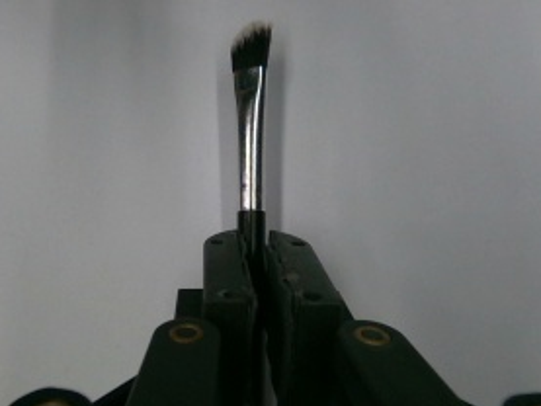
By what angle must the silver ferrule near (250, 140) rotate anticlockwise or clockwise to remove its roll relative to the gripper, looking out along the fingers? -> 0 degrees
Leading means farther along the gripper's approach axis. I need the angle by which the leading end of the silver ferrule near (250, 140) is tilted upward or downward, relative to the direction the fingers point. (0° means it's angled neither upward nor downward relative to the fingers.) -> up by 71 degrees
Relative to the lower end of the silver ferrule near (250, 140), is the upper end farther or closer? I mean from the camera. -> farther
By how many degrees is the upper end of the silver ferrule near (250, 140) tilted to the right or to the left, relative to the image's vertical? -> 0 degrees
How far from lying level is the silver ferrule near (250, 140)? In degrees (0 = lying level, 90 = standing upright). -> 12 degrees
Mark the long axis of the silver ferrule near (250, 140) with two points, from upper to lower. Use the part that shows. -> (250, 67) and (250, 209)
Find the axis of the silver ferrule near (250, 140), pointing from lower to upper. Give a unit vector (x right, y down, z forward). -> [-0.01, -1.00, 0.09]
